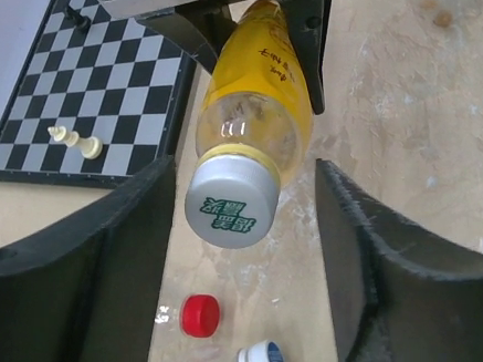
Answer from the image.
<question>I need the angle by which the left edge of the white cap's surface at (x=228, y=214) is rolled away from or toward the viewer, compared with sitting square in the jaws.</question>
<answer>4° away.</answer>
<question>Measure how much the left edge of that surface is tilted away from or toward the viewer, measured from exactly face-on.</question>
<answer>10° away.</answer>
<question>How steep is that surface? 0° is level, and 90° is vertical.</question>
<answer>54°.</answer>
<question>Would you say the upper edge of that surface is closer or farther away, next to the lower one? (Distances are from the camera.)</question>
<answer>Closer.</answer>
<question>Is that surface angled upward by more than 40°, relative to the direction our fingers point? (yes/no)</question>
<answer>No.</answer>
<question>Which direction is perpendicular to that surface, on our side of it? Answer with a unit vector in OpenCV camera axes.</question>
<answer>x=-0.11, y=0.57, z=-0.81</answer>
